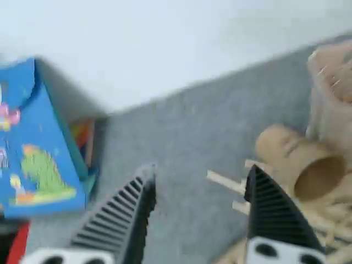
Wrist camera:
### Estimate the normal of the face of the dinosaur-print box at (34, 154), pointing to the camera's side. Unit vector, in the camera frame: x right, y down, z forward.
(-0.12, 0.24, -0.96)

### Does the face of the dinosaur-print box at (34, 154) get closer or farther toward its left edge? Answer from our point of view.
farther

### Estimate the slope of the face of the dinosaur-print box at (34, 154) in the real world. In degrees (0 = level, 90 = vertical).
44°

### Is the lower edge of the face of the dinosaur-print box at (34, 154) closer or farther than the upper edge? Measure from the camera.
farther

